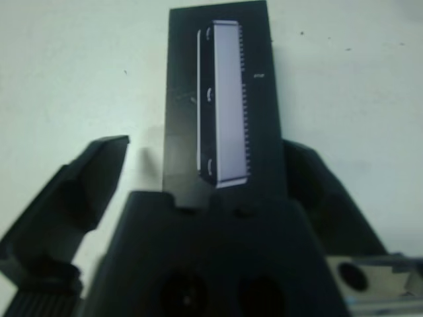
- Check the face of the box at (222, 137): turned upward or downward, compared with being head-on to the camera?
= Upward.
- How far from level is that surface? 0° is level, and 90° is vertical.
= 6 degrees.
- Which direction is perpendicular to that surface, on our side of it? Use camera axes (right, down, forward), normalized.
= x=-0.03, y=-0.30, z=-0.95
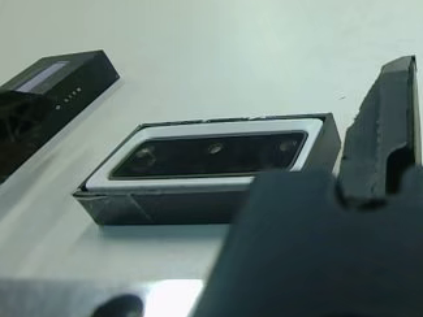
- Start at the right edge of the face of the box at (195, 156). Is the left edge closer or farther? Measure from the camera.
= Farther.
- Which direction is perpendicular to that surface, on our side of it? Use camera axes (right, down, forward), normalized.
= x=-0.40, y=-0.73, z=-0.56
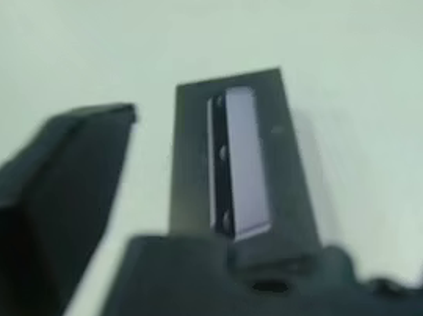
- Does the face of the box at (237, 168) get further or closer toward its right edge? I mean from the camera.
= Closer.
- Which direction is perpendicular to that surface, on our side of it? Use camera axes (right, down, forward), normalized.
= x=-0.25, y=-0.69, z=-0.68
